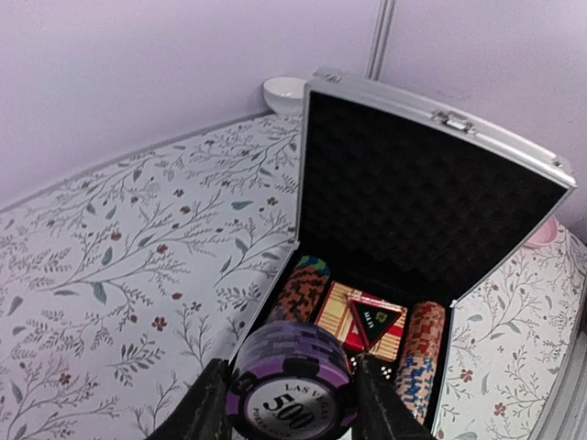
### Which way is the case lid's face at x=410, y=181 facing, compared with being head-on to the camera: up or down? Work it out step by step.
Normal (right, down, forward): [-0.40, 0.77, -0.50]
Result: down

